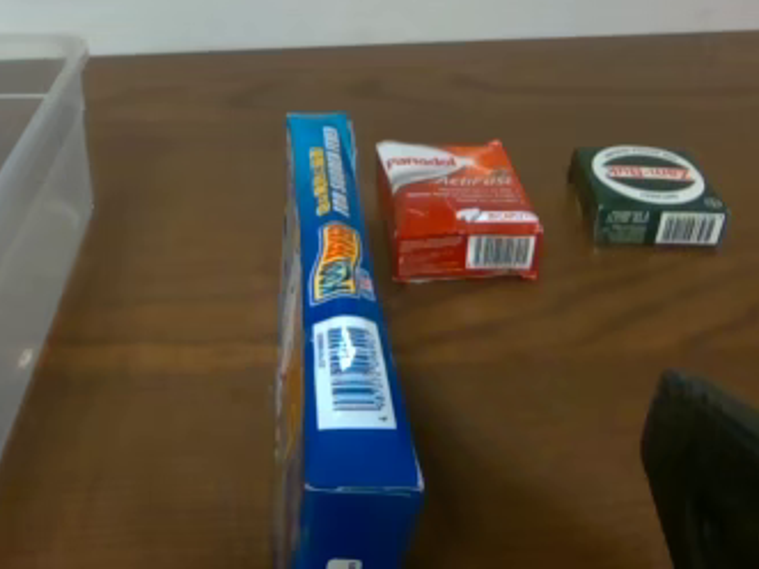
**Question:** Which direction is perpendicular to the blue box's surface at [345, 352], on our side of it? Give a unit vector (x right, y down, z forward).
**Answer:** x=0.04, y=-0.75, z=-0.66

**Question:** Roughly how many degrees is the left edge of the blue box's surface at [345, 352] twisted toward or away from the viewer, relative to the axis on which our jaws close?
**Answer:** Away by 3°

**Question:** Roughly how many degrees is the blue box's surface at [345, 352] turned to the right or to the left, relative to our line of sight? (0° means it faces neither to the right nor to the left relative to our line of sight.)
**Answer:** Right by 1°

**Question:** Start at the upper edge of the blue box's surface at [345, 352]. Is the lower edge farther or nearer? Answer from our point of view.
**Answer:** Nearer

